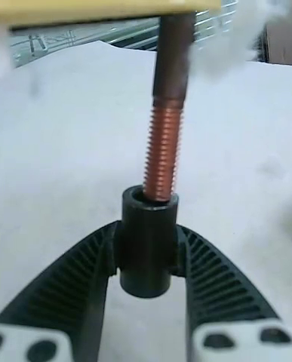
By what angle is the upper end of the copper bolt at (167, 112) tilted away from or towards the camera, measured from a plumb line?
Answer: away from the camera by 9 degrees
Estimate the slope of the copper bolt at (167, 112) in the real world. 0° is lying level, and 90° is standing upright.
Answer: 74 degrees
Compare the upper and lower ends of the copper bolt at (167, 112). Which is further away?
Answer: the lower end
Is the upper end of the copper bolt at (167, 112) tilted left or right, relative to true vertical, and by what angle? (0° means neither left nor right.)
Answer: right by 13 degrees
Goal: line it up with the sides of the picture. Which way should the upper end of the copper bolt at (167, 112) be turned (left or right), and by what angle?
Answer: turn it left by 7 degrees
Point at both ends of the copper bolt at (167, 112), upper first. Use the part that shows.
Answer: (178, 11) and (156, 201)
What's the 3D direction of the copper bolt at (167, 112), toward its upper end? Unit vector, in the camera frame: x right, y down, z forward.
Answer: [0.09, -0.90, -0.42]
